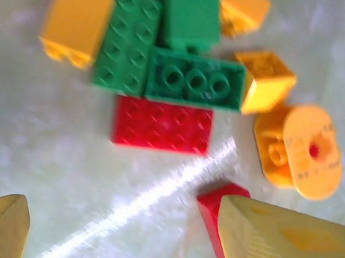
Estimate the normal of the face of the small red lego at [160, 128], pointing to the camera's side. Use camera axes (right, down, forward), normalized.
[0.34, 0.08, -0.94]
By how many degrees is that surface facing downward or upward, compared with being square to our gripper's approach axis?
30° upward
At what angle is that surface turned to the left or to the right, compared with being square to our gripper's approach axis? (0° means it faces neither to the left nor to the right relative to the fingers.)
12° to the right
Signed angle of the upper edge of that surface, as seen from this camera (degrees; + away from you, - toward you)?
-5
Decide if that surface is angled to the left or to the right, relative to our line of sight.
to the right
